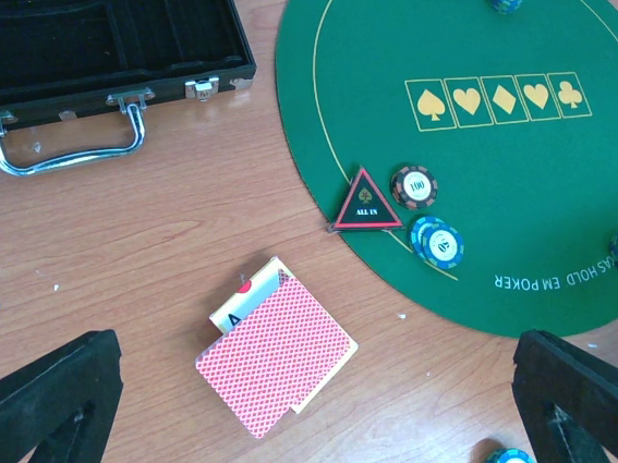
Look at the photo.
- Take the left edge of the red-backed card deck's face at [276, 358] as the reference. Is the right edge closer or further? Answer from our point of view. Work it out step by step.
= Normal (right, down, forward): (0.25, -0.21, -0.95)
Result: further
